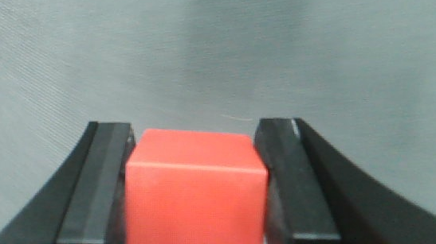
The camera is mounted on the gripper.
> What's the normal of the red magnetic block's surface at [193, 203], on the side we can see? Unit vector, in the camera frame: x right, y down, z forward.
[0.05, 0.36, -0.93]
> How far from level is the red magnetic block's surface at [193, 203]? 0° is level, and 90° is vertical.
13 degrees
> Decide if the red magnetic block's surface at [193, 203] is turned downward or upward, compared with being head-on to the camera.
Down
